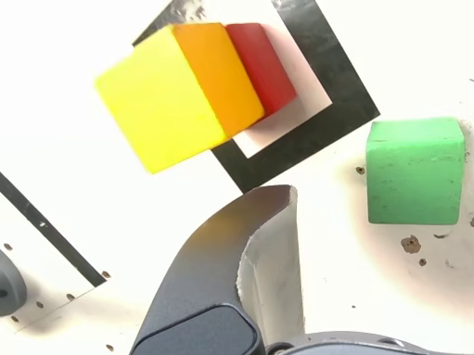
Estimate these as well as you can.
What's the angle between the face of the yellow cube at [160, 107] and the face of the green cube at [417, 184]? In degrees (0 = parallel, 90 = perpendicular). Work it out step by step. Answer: Normal (right, down, forward): x=-0.40, y=0.38, z=-0.84
Other normal: x=-0.41, y=0.37, z=-0.83
Result: 1 deg
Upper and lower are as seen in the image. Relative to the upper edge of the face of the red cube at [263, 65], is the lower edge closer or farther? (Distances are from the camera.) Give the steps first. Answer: Normal (right, down, forward): x=0.76, y=-0.38, z=-0.52
Result: closer
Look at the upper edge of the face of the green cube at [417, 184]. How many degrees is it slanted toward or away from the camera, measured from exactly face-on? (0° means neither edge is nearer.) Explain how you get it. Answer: Normal (right, down, forward): x=-0.41, y=0.37, z=-0.83
Result: 23 deg toward the camera
